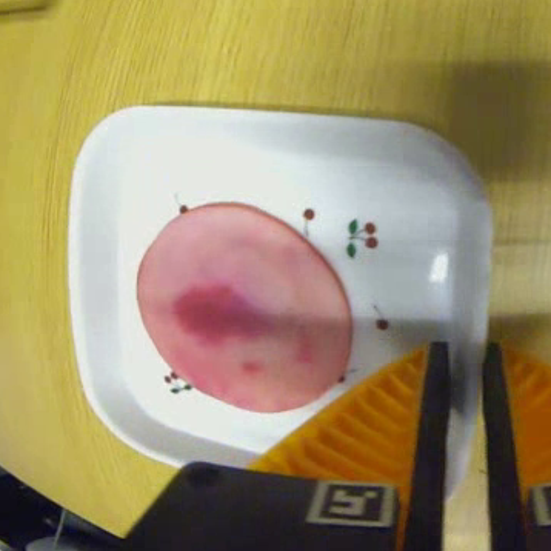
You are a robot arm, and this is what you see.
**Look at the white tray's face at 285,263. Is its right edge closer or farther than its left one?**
closer

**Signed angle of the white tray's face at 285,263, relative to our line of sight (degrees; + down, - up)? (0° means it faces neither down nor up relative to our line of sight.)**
8

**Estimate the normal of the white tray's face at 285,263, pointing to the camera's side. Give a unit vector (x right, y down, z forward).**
x=-0.40, y=0.15, z=-0.90

